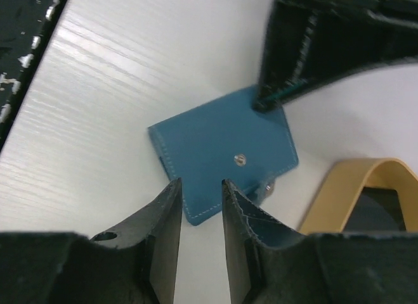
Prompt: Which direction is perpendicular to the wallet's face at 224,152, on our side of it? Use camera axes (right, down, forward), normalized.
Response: x=0.37, y=-0.04, z=-0.93

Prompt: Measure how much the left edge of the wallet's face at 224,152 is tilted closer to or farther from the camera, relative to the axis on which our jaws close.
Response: 21 deg closer to the camera

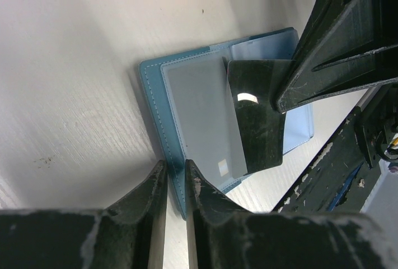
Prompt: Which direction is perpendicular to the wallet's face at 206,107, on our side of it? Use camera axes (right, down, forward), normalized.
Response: x=0.59, y=0.06, z=-0.80

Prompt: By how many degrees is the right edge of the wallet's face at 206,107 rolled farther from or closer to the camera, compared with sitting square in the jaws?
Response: 31 deg farther from the camera

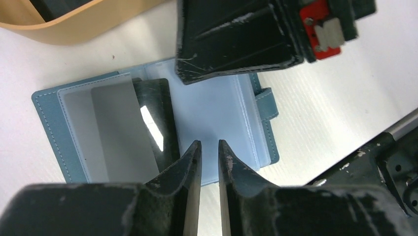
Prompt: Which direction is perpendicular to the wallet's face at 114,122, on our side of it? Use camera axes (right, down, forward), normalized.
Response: x=0.11, y=0.07, z=-0.99

